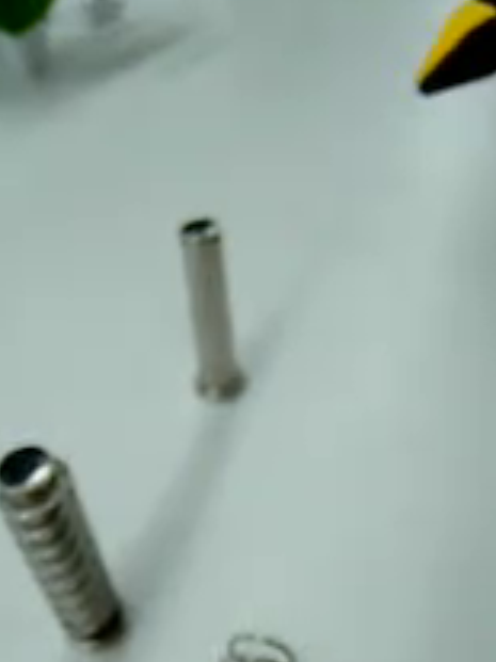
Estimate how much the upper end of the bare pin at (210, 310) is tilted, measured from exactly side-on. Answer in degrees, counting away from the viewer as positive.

-35

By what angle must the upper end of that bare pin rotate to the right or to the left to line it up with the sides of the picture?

turn it 7° right

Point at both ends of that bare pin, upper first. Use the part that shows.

(199, 218) and (221, 402)

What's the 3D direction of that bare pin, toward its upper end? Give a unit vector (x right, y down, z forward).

x=-0.06, y=-0.80, z=-0.60

